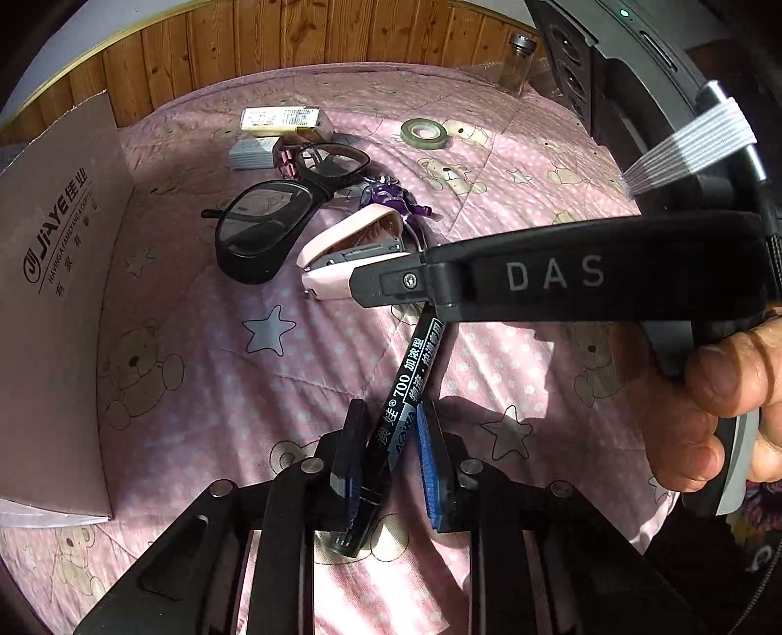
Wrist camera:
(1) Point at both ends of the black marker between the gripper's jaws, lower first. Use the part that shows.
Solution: column 347, row 555 and column 435, row 305
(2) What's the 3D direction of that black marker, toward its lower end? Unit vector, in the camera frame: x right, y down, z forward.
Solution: (-0.32, 0.77, -0.55)
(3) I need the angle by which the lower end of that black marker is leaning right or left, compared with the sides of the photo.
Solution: 19 degrees left.
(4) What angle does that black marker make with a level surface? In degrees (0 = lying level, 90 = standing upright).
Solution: 1 degree.
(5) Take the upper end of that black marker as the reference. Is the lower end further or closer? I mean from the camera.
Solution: Closer.
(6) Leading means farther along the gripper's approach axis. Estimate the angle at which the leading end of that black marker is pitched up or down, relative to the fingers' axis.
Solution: 42 degrees up.
